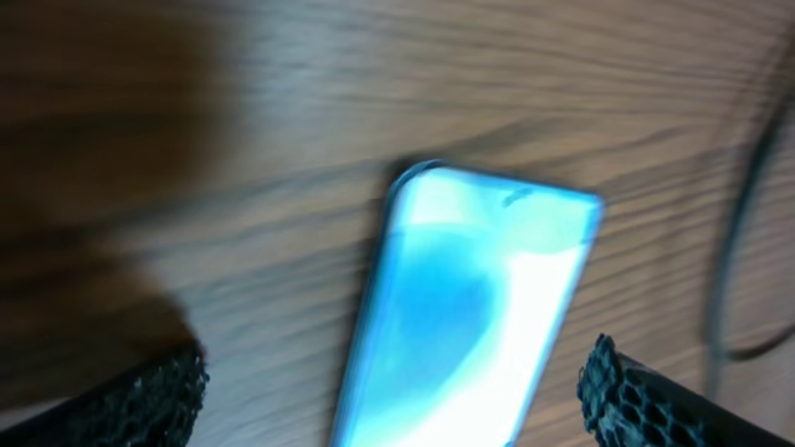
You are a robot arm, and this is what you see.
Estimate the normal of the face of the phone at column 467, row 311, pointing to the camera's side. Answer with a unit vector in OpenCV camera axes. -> (0.42, 0.32, -0.85)
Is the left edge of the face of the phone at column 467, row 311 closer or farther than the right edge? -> Closer.
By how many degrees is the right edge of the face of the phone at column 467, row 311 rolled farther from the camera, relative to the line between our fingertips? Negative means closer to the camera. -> 25
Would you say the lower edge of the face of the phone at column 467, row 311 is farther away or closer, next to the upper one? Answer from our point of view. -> Farther away.
